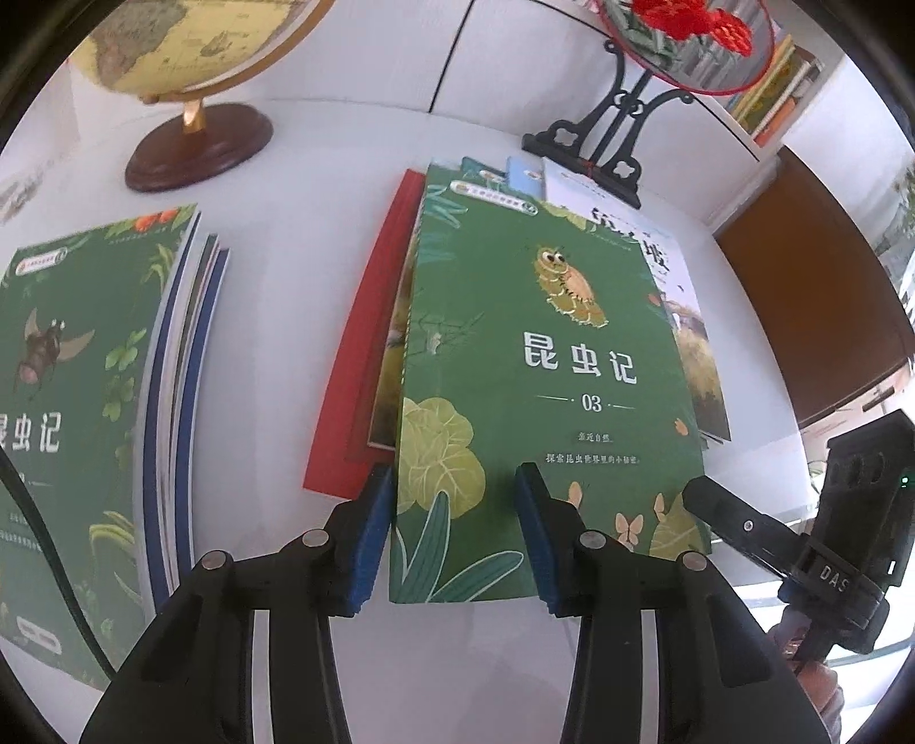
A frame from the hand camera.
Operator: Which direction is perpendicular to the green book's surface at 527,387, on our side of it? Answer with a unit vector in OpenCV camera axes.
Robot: [0.29, -0.42, -0.86]
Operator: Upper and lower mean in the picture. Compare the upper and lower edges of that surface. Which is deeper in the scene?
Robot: upper
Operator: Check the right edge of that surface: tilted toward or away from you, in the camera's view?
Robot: away
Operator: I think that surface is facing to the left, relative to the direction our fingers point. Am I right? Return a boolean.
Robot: false
